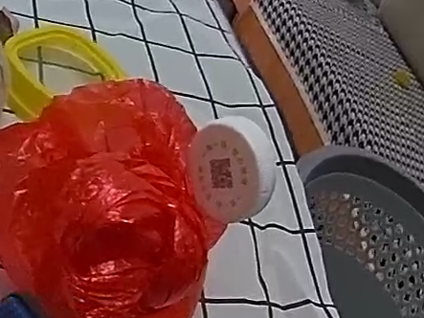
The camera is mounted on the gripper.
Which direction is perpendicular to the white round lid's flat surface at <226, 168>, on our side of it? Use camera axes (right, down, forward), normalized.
[-0.53, 0.14, -0.84]
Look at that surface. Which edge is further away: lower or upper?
The lower edge
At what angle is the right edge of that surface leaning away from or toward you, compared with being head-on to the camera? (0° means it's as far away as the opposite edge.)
Toward me by 31°
